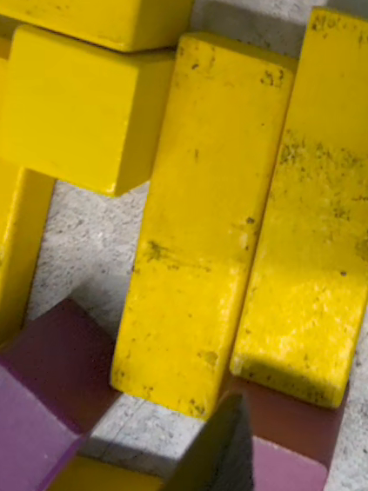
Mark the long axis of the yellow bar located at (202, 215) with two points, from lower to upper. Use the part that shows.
(156, 412) and (243, 43)
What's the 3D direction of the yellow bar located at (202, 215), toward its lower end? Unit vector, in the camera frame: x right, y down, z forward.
[-0.19, 0.88, 0.44]
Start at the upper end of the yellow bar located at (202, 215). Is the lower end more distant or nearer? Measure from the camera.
More distant.
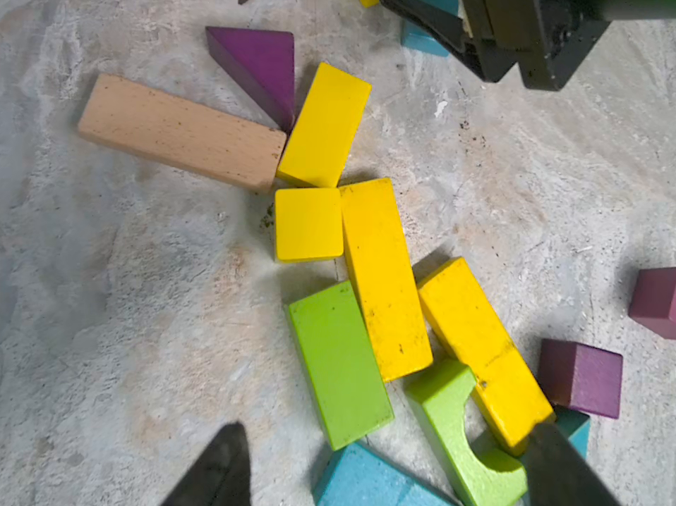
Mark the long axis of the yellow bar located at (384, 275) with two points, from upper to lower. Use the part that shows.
(364, 181) and (405, 377)
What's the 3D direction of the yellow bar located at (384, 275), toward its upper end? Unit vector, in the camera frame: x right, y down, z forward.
[-0.21, -0.98, 0.04]
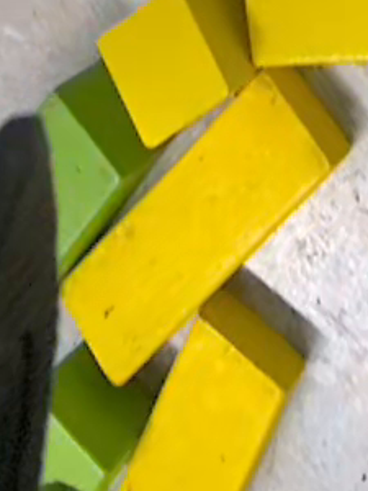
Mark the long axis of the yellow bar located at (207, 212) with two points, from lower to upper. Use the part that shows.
(85, 341) and (318, 95)
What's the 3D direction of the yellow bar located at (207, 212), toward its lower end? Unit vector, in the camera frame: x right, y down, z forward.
[-0.64, 0.54, 0.54]
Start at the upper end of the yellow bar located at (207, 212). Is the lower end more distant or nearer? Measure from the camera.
More distant.
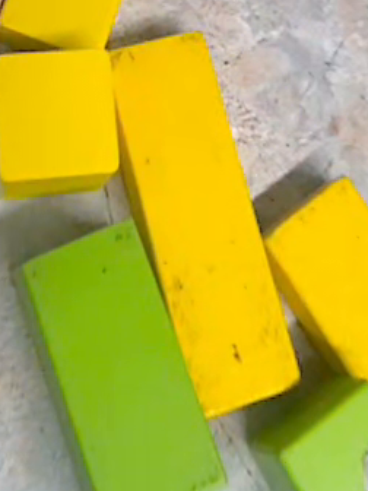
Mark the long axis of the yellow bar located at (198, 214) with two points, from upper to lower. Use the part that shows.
(151, 39) and (249, 405)
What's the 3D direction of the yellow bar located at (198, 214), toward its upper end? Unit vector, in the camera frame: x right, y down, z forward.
[-0.27, -0.96, 0.04]
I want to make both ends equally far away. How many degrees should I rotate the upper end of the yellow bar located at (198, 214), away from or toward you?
Turn it 4 deg toward me.
